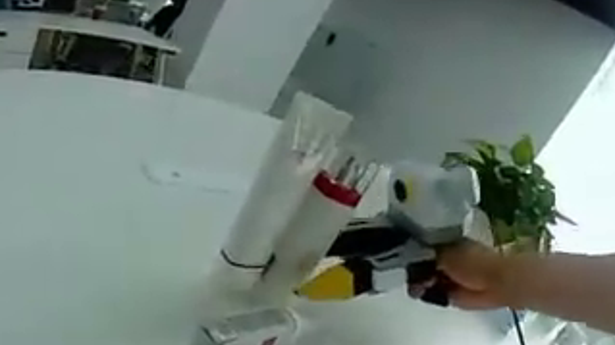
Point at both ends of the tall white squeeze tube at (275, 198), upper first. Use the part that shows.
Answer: (326, 103) and (225, 295)
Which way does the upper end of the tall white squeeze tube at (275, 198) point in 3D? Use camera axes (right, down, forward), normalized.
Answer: [0.47, -0.86, -0.22]
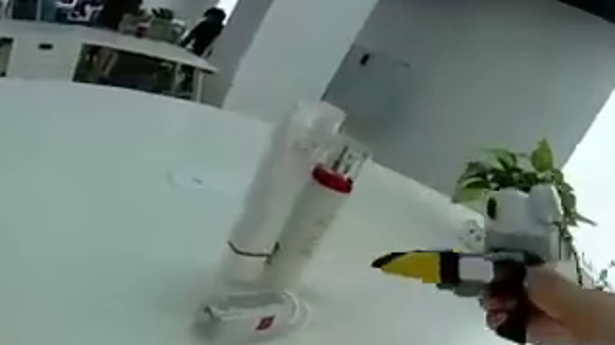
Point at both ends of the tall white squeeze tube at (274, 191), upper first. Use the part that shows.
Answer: (319, 100) and (233, 285)
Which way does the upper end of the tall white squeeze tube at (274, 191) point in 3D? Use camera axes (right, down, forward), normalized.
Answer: [0.42, -0.88, -0.22]
